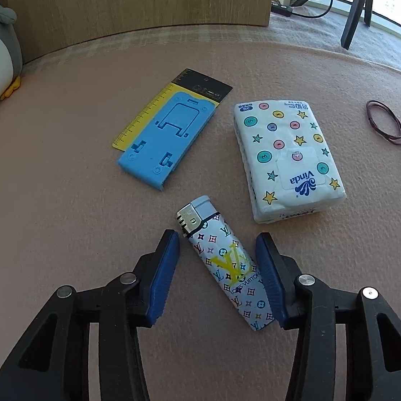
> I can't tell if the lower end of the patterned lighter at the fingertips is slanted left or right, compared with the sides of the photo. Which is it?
right
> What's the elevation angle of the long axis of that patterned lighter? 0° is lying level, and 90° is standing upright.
4°
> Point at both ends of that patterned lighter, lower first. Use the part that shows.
267,325 and 192,201
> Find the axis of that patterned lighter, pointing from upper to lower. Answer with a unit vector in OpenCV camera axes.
[0.48, 0.84, -0.25]
